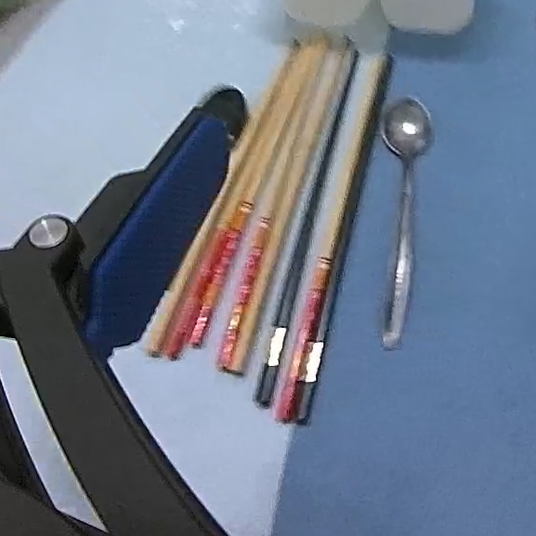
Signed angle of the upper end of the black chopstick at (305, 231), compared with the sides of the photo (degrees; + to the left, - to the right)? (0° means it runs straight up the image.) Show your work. Ends: upper (356, 53); lower (261, 407)
Result: -15
